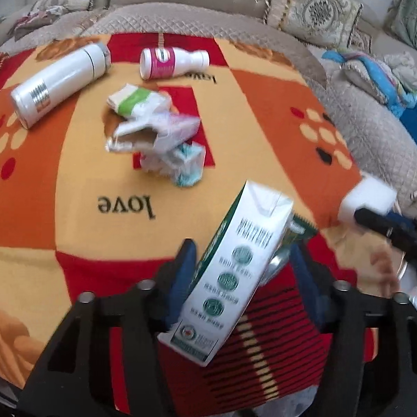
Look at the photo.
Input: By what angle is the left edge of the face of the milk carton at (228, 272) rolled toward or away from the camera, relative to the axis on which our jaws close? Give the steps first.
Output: Normal (right, down, forward): [-0.21, -0.21, -0.95]
Line between the fingertips: [0.99, 0.01, -0.15]
Result: 4° away
